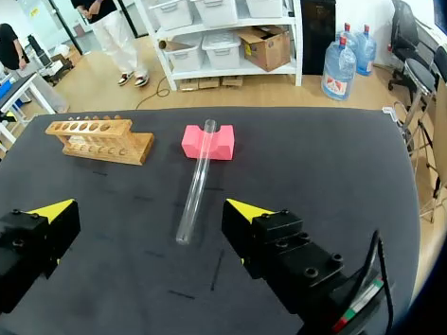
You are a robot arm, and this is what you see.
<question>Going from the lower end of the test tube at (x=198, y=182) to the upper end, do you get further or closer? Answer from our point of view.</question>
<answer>further</answer>
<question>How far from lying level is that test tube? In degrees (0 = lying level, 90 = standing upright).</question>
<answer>10 degrees</answer>
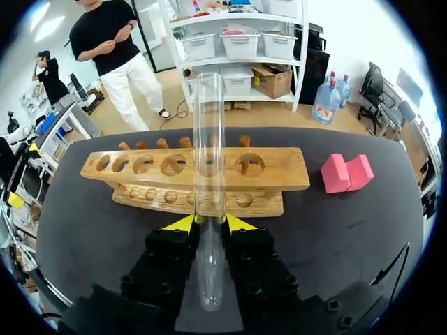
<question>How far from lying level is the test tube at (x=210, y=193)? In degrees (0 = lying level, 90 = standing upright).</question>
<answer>28 degrees</answer>
